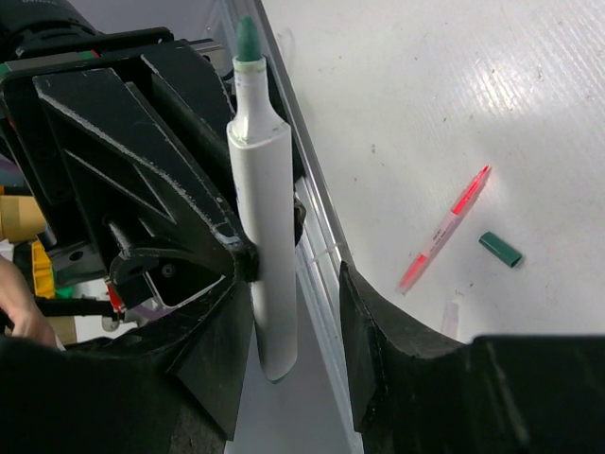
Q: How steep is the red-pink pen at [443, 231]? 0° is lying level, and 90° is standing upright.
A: 2 degrees
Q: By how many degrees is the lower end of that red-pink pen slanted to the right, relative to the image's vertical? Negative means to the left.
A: -35
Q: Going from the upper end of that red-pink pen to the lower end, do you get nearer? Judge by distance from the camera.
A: No
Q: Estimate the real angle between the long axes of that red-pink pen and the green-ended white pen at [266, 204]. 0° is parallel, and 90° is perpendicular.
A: 21 degrees
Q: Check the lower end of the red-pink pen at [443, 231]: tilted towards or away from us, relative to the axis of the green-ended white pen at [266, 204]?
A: Towards
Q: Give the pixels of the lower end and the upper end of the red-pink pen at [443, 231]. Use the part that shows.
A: [400, 292] and [489, 166]
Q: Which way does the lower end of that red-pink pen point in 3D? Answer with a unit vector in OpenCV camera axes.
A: [-0.33, 0.76, 0.57]
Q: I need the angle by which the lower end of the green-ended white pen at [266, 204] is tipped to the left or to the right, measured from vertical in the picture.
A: 6 degrees right
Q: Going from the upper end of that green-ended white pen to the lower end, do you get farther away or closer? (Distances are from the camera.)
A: Farther away
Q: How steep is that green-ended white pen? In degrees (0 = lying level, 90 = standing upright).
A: 20 degrees
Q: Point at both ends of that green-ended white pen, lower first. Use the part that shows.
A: [285, 380] and [246, 17]
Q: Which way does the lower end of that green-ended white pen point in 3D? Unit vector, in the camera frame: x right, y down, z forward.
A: [0.03, 0.78, 0.62]
